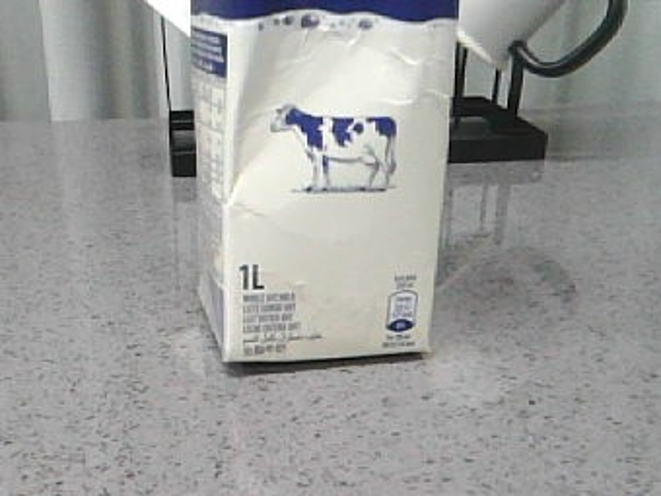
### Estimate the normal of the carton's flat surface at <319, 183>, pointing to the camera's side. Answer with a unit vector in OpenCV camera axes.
x=0.19, y=0.28, z=-0.94

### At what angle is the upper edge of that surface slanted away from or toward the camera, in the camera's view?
13° toward

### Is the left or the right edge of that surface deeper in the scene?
right

